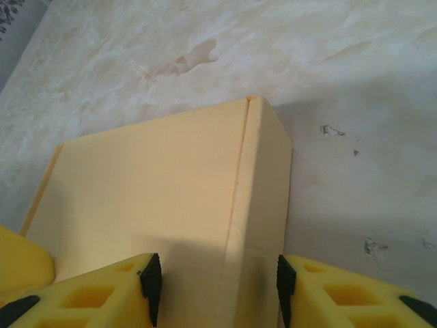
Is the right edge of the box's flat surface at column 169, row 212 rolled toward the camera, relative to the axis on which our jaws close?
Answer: Yes
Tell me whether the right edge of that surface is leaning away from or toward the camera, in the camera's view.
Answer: Toward
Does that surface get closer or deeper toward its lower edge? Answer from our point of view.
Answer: Closer
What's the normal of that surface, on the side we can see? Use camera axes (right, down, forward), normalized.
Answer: x=-0.51, y=-0.37, z=-0.78
